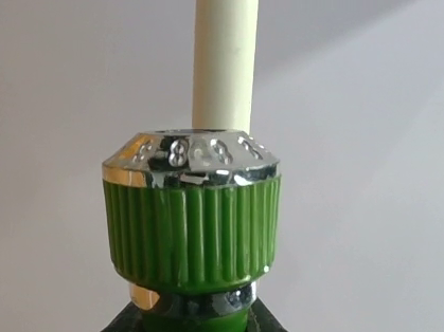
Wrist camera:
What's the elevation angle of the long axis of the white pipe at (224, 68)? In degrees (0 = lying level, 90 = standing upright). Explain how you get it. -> Ends: upper (228, 0); lower (221, 130)
Axis, lower to upper (right, down, forward): (0.05, -0.99, -0.13)
Up: (1.00, 0.04, 0.06)
Result: 0°
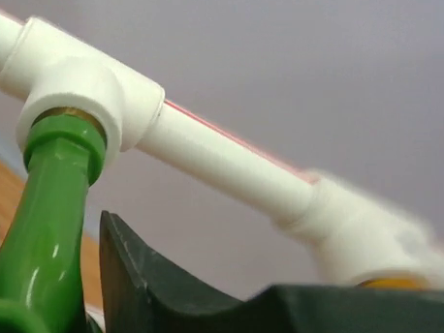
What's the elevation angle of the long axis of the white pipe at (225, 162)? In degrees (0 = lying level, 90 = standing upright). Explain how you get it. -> Ends: right (306, 209); left (152, 121)
Axis, left to right (right, down, forward): (0.74, 0.46, 0.49)
Up: (0.63, -0.70, -0.34)
Result: 1°
